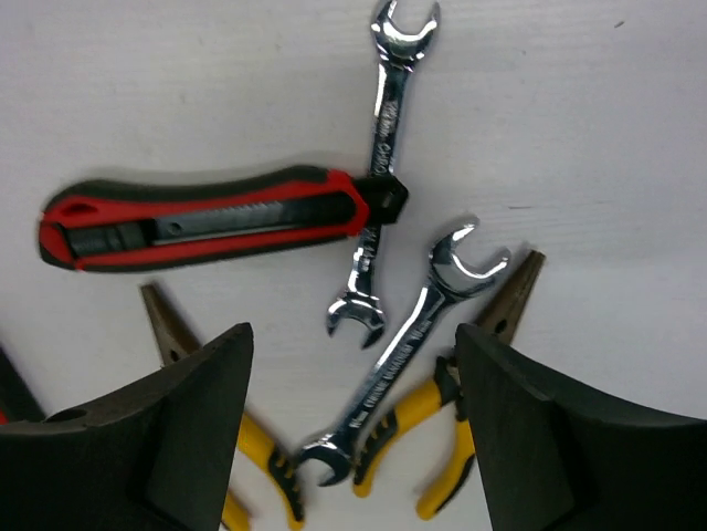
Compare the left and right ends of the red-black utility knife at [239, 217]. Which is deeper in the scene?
left
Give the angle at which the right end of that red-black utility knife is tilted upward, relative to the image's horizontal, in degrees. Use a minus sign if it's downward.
7
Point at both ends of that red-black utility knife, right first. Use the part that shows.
[407, 195] and [38, 243]
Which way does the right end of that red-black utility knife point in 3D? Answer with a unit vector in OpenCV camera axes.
(0.99, -0.11, -0.10)
